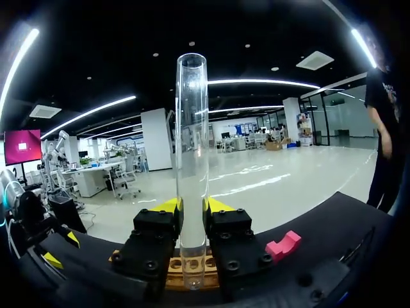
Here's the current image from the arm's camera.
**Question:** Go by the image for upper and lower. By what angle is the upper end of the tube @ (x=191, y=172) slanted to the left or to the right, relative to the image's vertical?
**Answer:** 0°

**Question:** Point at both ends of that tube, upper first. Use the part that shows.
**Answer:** (x=193, y=53) and (x=193, y=289)

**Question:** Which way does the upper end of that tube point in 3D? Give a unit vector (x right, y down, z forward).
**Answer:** [0.00, -1.00, 0.02]

